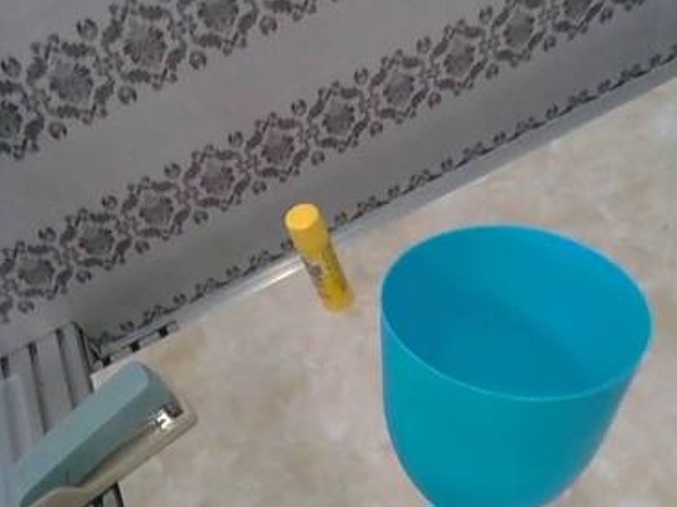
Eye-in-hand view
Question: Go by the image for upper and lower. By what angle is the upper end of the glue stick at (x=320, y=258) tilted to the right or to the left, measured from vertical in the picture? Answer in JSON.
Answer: {"direction": "left", "degrees": 24}

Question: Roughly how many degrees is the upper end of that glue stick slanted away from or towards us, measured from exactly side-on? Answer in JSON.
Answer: {"direction": "towards", "degrees": 46}

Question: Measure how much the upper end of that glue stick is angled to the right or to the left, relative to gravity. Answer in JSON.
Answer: {"direction": "left", "degrees": 1}

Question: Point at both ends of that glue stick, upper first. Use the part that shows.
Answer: (x=296, y=205) and (x=343, y=309)

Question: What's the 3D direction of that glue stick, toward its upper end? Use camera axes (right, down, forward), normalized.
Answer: (-0.27, -0.64, -0.71)

